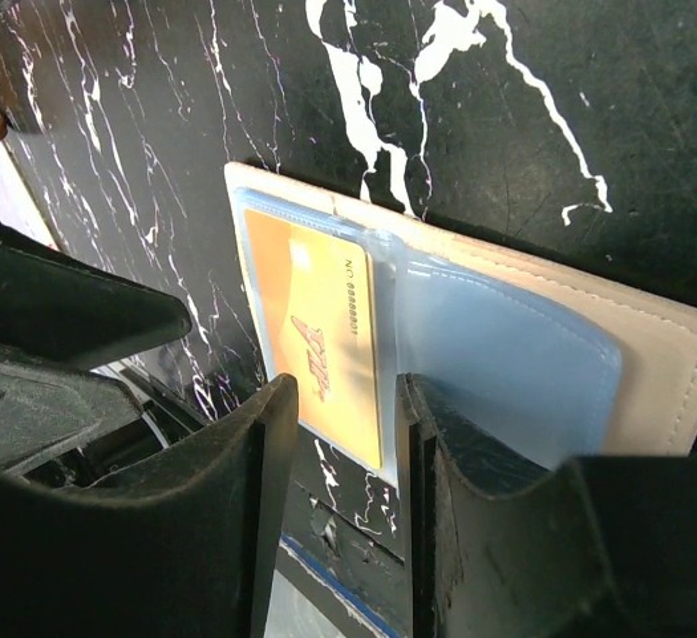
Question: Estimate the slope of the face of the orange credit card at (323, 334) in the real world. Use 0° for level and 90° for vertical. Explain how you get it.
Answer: Normal (right, down, forward): [-0.71, 0.42, -0.57]
Up: [-0.74, 0.41, -0.53]
Result: 3 degrees

